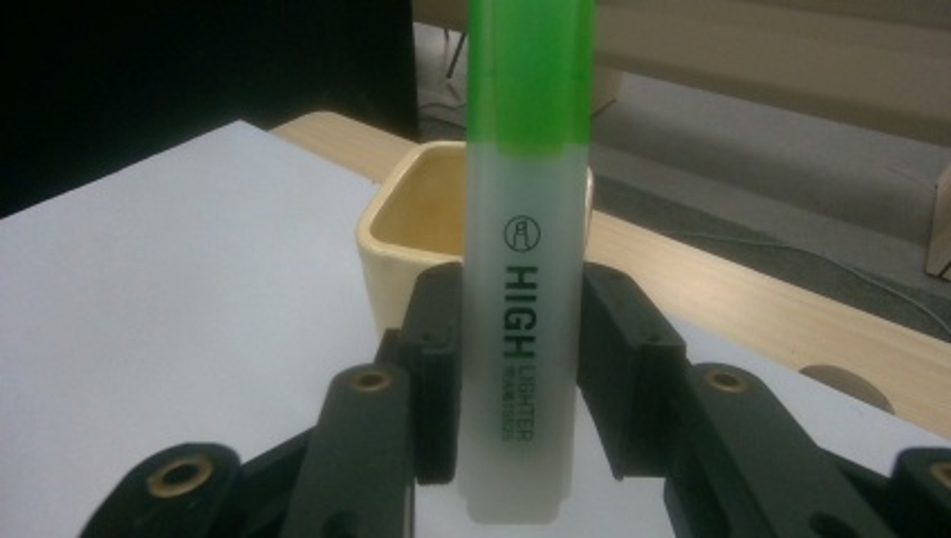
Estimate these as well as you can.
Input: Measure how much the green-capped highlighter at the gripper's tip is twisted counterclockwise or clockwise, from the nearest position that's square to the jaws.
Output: 0 degrees
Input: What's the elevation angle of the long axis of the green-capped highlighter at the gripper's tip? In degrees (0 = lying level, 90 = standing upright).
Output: 56 degrees
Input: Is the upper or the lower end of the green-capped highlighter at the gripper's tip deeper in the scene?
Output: lower
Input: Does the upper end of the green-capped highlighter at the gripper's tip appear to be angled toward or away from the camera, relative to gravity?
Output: away
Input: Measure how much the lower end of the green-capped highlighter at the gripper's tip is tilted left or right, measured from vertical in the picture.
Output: left by 2 degrees
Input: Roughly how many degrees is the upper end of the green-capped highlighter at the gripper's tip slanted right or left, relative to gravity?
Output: left by 4 degrees
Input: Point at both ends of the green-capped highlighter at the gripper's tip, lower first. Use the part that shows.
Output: [516, 524] and [533, 0]
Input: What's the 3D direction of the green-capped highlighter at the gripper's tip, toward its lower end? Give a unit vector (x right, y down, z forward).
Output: [-0.01, 0.99, 0.17]
